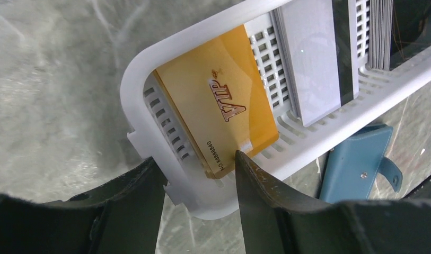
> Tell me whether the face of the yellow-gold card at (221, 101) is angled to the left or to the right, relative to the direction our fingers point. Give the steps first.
Normal (right, down, forward): x=0.40, y=0.32, z=-0.86
Fingers: x=0.00, y=-0.77, z=0.64
Result: right
